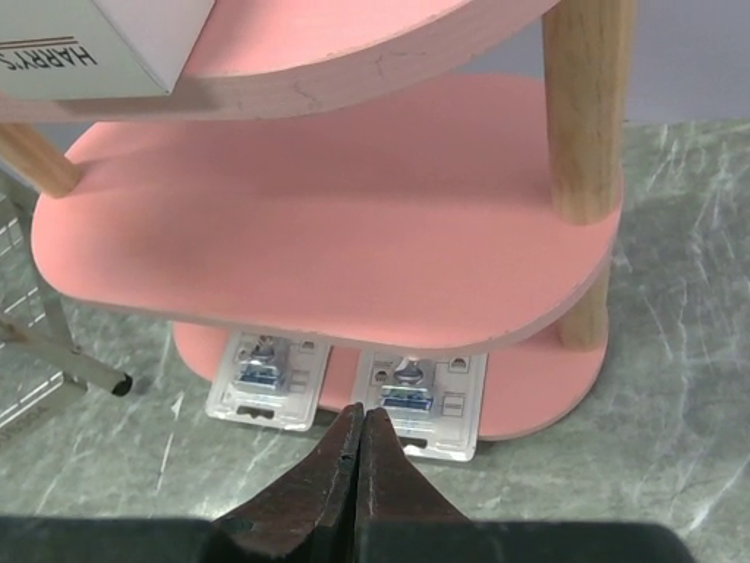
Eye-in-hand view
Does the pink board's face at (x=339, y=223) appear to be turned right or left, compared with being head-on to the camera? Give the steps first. Normal (right, down, forward): (-0.30, -0.48, -0.82)
Result: left
